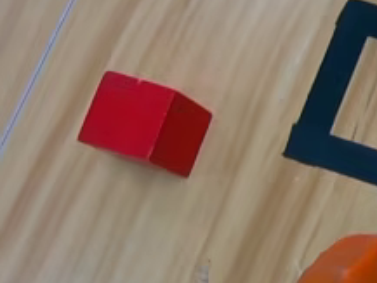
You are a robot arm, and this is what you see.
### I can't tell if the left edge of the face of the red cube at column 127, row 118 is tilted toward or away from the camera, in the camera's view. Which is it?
Away from the camera

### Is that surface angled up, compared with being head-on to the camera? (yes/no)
Yes

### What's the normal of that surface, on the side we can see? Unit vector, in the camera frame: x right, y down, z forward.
(-0.44, -0.25, -0.86)

